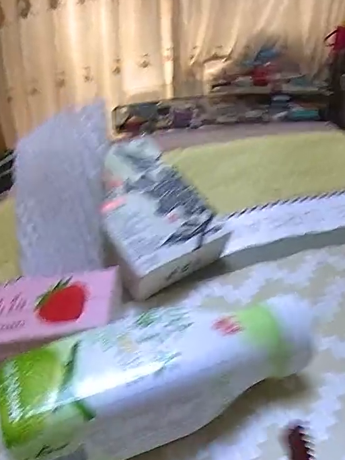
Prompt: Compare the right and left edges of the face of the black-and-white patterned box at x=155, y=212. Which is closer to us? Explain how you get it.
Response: Normal (right, down, forward): x=0.14, y=-0.64, z=-0.75
Result: the left edge

